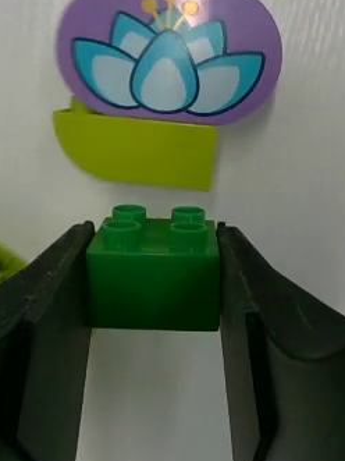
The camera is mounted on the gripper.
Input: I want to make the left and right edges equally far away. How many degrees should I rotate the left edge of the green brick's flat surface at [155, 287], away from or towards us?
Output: turn it towards us by 4 deg
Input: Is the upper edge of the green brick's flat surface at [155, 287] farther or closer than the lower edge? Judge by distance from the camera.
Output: closer
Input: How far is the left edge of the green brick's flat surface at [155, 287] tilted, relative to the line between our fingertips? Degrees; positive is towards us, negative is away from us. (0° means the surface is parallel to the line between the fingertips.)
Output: -1
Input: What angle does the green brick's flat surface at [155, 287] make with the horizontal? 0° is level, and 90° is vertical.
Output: 6 deg
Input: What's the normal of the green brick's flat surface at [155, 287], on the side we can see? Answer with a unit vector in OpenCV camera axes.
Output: [-0.03, 0.35, -0.94]
